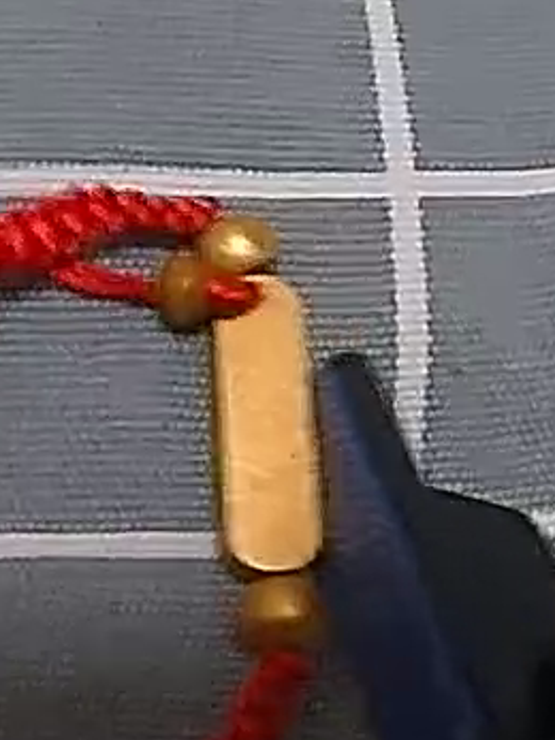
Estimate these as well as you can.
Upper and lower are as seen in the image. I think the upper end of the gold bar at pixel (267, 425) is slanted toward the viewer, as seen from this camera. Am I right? no
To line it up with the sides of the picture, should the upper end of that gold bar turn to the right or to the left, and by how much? turn it 2° to the right
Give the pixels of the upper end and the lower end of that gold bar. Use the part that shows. (260, 276) and (271, 574)
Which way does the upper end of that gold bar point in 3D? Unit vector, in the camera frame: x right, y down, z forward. [-0.05, -0.94, 0.34]
